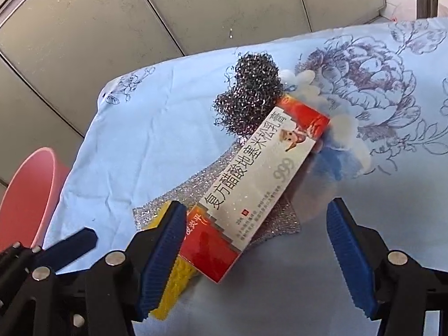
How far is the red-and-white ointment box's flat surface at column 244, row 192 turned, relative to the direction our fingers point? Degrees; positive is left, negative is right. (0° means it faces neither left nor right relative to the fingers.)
-3
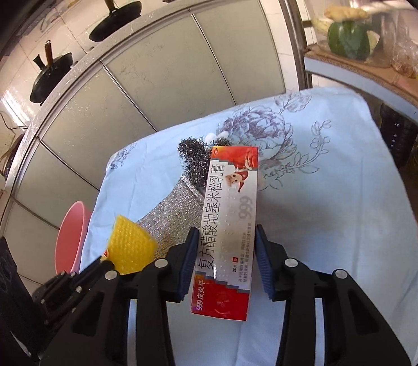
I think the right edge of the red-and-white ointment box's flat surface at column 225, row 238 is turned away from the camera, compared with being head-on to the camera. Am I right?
no
